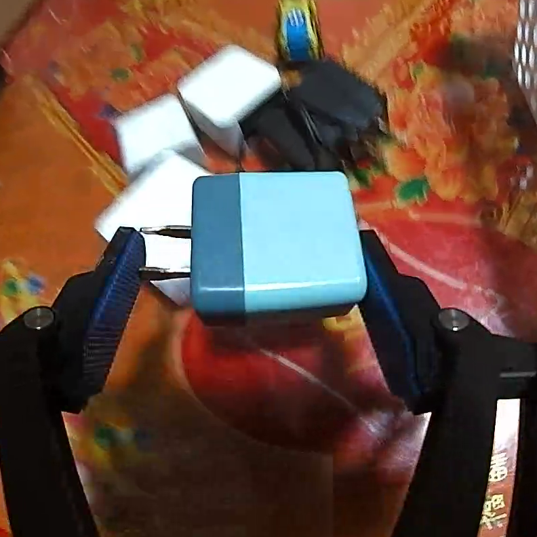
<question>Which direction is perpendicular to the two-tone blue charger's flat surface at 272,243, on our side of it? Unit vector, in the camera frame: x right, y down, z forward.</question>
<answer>[-0.02, -0.38, -0.93]</answer>
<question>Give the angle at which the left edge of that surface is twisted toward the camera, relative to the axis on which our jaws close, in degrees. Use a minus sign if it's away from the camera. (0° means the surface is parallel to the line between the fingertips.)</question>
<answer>-5</answer>
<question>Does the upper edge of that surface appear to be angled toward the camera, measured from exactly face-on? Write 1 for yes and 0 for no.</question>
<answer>0</answer>
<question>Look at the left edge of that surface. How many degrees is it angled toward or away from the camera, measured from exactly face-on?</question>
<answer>away from the camera by 1°</answer>
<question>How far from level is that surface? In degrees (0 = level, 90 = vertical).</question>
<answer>10°</answer>
